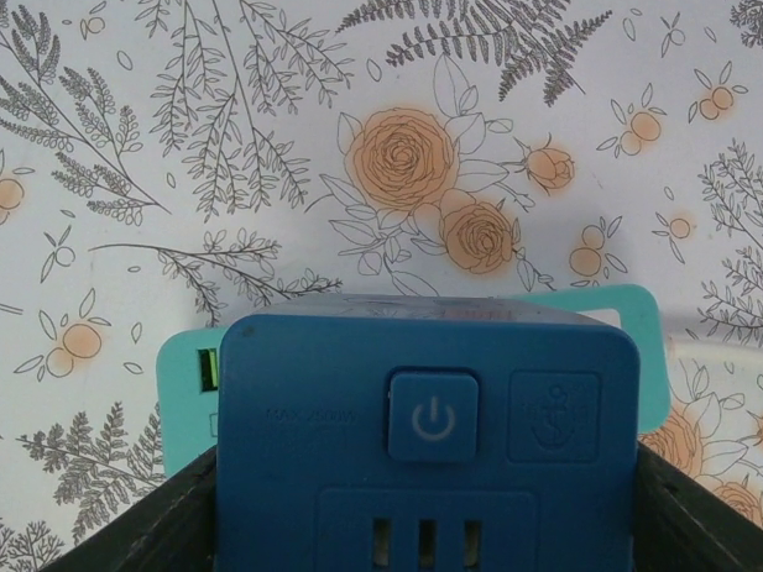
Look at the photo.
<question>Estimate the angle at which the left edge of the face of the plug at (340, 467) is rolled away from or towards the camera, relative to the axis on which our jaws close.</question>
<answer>3° towards the camera</answer>
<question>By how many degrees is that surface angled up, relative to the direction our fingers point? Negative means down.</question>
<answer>24</answer>
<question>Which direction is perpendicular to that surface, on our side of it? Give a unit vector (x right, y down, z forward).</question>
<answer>[-0.02, 0.04, -1.00]</answer>
